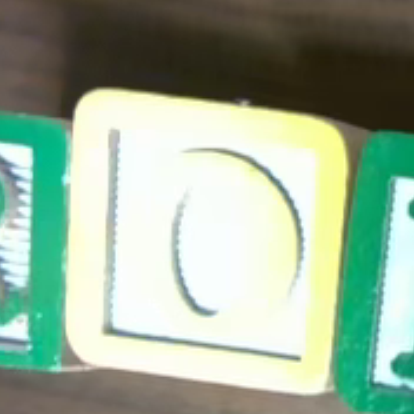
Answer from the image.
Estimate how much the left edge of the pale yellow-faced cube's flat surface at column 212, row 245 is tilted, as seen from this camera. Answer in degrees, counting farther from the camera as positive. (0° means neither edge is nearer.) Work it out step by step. Normal (right, down, forward): (-0.58, -0.01, -0.81)
Result: 35
